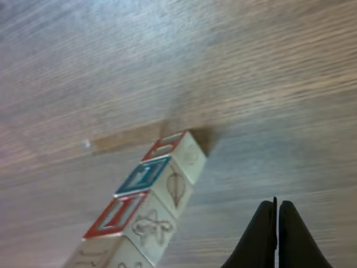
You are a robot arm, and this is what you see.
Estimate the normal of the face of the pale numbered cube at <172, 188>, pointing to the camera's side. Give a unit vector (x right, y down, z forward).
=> (0.77, -0.22, -0.60)
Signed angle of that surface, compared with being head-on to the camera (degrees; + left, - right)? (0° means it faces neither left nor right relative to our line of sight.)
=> -50
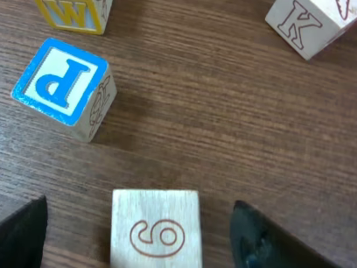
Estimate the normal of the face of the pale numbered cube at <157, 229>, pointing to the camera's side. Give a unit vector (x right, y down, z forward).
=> (0.06, -0.19, -0.98)
